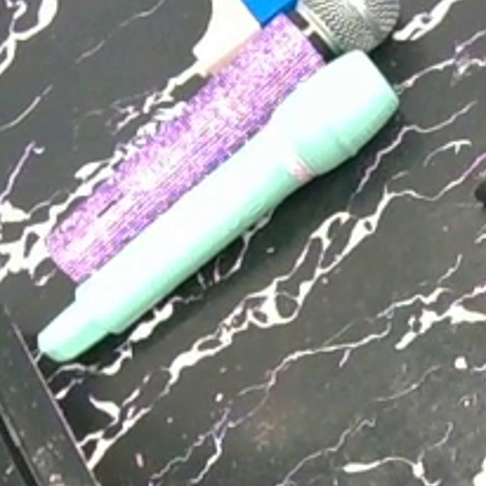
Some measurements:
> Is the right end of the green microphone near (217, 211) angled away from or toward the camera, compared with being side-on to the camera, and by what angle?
toward the camera by 11°
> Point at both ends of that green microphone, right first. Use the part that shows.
(381, 72) and (46, 355)
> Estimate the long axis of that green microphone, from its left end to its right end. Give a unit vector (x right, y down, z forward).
[0.74, -0.65, -0.18]
